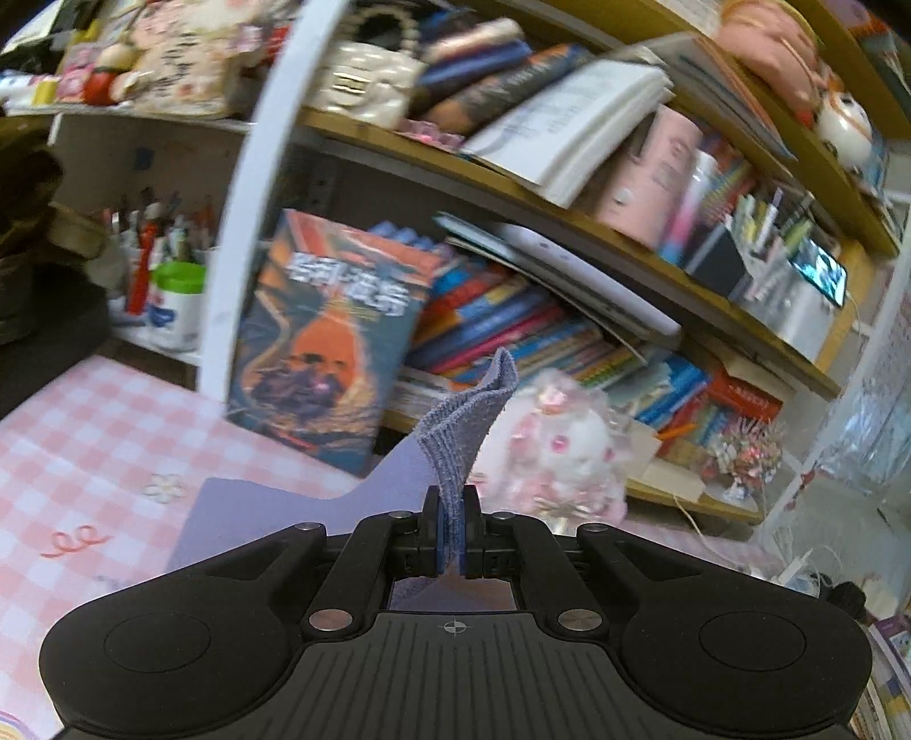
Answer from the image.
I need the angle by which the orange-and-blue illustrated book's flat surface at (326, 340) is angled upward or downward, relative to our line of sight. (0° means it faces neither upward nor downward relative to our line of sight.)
4 degrees downward

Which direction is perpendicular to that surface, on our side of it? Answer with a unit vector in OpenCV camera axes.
(-0.02, 0.14, -0.99)

